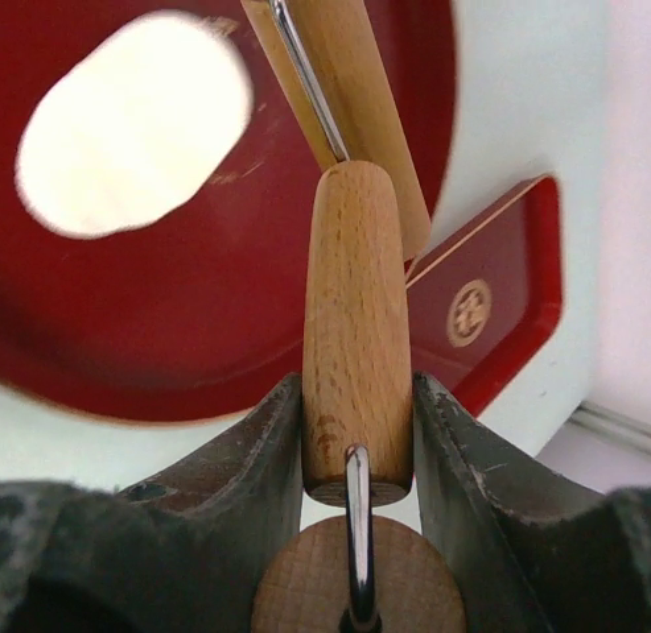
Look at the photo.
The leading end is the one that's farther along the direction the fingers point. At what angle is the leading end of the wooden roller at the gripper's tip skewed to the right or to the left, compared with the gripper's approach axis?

Left by 2°.

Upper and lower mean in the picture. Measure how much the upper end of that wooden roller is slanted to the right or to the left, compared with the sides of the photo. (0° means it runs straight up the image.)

Left by 2°.

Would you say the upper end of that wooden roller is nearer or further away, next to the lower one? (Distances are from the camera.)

Further away.

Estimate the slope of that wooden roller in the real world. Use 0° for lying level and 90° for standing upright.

38°.

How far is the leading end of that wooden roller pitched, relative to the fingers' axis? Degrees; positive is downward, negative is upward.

-8

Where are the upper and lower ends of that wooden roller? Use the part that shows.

(348, 161) and (361, 505)

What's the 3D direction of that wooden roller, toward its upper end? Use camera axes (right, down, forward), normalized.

[-0.01, -0.85, 0.53]

